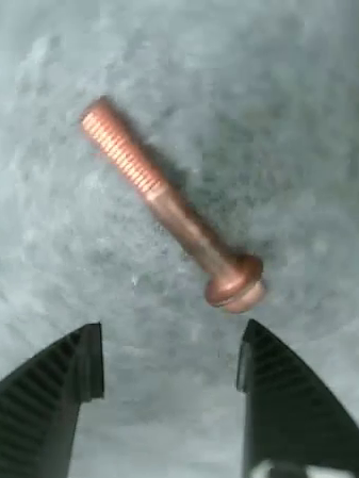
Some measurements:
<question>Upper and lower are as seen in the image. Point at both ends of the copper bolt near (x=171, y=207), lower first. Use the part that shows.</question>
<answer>(x=252, y=306) and (x=88, y=107)</answer>
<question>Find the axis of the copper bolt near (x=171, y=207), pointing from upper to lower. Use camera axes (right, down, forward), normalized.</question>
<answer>[0.60, 0.71, 0.37]</answer>
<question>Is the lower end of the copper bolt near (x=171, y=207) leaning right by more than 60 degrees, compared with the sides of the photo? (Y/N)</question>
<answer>N</answer>
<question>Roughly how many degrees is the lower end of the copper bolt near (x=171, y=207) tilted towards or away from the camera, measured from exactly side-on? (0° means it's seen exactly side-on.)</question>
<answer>away from the camera by 19 degrees</answer>
